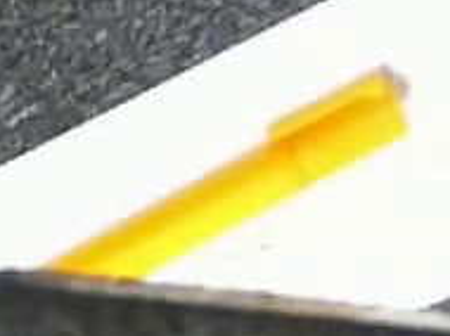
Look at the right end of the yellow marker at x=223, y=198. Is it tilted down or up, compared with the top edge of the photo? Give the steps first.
Ends: right x=406, y=95; left x=54, y=293
Result: up
